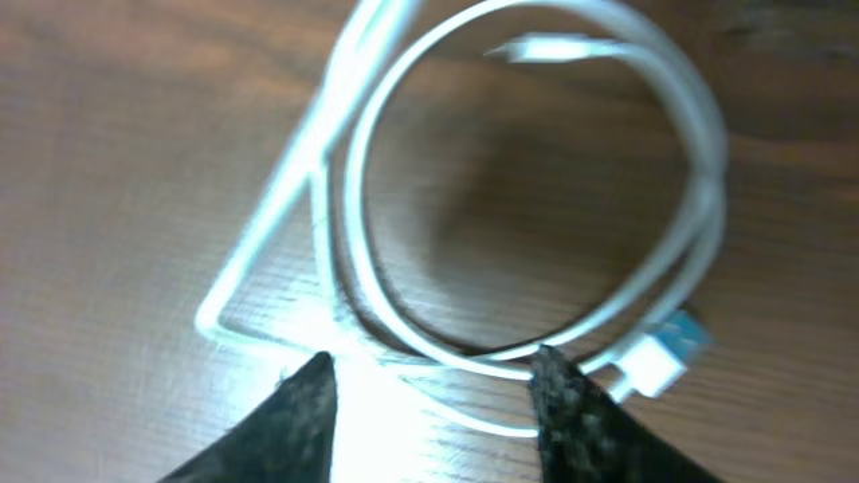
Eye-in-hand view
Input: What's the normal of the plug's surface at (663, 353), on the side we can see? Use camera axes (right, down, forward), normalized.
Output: [-0.08, 0.15, -0.98]
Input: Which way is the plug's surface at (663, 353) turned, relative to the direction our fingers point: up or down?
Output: up
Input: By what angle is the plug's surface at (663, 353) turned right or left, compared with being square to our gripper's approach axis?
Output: left by 5°
